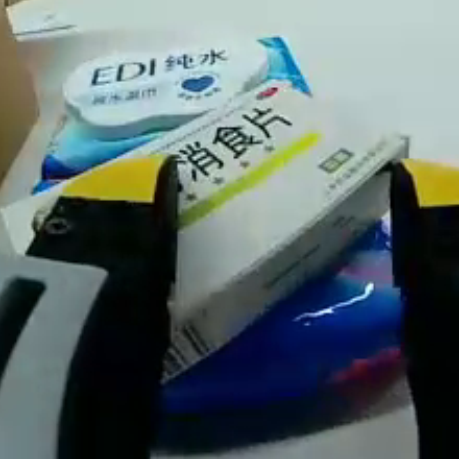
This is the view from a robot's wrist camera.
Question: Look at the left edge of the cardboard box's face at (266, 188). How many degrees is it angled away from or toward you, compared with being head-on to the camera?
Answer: 8 deg away

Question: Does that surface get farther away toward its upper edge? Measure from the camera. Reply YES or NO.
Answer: YES

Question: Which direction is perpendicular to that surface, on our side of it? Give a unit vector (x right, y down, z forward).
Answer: x=-0.15, y=-0.60, z=-0.78

